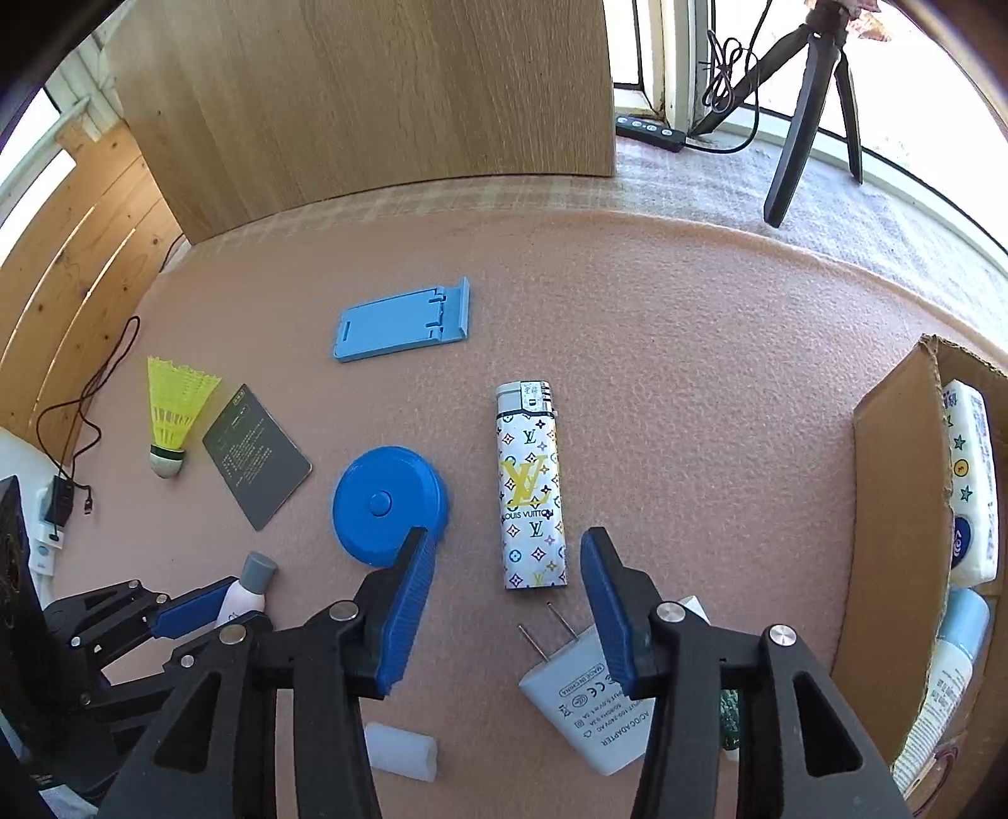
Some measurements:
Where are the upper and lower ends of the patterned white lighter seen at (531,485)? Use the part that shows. (520,381) and (541,589)
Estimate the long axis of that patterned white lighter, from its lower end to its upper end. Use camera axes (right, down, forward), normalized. x=-0.07, y=-0.89, z=0.45
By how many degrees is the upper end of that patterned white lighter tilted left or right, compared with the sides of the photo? 6° left
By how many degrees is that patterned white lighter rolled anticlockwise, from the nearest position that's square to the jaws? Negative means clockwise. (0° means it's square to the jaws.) 6
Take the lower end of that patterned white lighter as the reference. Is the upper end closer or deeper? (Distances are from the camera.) deeper
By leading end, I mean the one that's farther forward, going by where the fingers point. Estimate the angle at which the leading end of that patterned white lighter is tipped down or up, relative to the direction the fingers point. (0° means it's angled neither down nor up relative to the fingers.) 52° up
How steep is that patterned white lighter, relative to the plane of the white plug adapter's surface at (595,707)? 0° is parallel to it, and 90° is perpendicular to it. 1°
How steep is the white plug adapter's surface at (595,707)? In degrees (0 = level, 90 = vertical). 1°
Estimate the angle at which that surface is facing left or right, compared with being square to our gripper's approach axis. 14° left
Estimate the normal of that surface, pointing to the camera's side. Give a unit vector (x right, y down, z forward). x=-0.19, y=-0.42, z=-0.89
